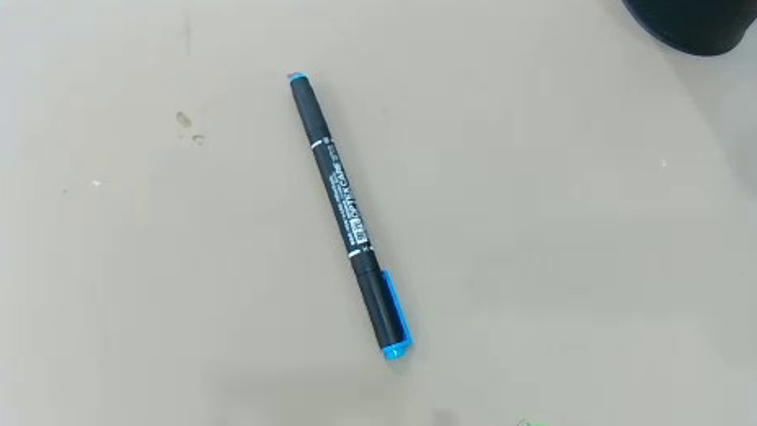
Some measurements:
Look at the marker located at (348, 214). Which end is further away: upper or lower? Upper.
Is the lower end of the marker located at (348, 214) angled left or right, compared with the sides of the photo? Right.
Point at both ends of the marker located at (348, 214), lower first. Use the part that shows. (399, 356) and (295, 73)
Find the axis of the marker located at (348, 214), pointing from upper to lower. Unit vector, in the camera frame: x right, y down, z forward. [0.34, 0.91, -0.25]
